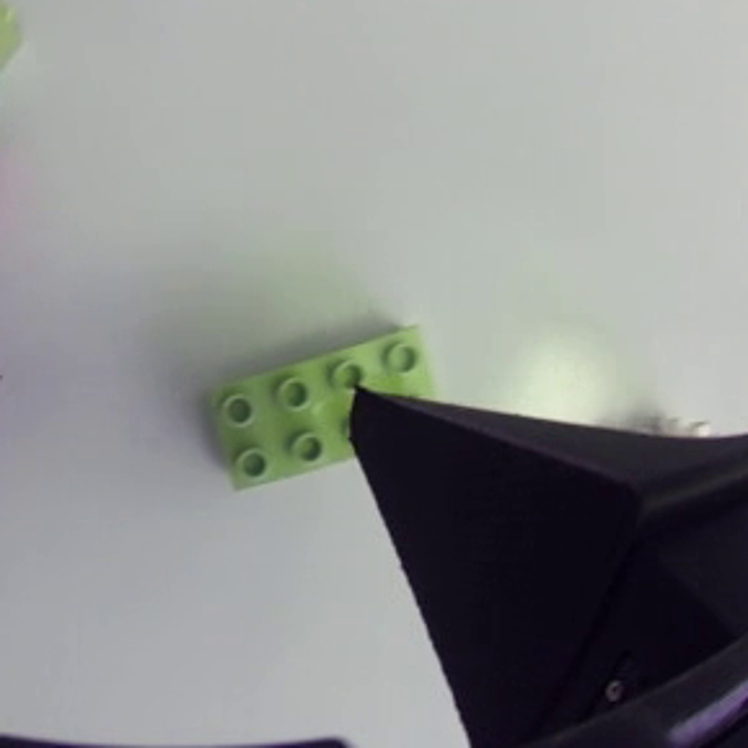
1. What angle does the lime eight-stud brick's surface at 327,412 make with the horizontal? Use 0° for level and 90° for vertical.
4°.
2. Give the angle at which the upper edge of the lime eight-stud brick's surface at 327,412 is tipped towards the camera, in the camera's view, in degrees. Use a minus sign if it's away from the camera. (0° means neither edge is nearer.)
4
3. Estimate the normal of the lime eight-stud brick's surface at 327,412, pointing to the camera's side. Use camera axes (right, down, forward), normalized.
(0.19, 0.00, -0.98)
